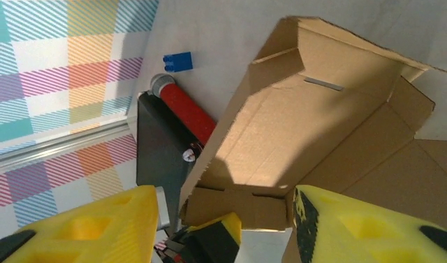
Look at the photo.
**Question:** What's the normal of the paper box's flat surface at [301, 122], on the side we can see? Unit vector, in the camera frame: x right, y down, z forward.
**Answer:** (0.11, 0.78, -0.61)

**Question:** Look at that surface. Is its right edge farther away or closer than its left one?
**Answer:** Farther away

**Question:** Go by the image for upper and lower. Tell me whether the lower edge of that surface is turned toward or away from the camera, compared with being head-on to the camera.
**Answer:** Away from the camera

